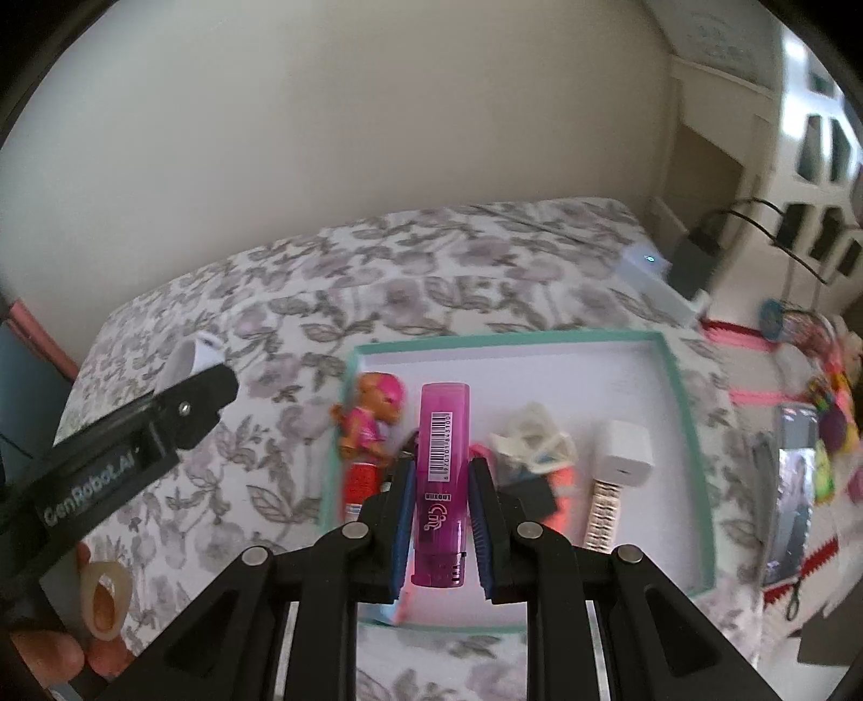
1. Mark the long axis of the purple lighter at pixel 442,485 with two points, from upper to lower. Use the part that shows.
445,382 and 438,587
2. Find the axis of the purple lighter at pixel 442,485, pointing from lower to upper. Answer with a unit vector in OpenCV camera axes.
(0.04, -0.92, 0.39)
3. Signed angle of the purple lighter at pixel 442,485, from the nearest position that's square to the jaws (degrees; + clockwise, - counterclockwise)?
2
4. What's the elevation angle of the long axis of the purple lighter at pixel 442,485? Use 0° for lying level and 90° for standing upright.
13 deg
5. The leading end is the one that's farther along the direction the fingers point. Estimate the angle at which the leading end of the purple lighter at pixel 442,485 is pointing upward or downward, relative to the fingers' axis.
up by 57 deg
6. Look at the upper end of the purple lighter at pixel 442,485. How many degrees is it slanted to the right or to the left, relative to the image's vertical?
right by 2 deg
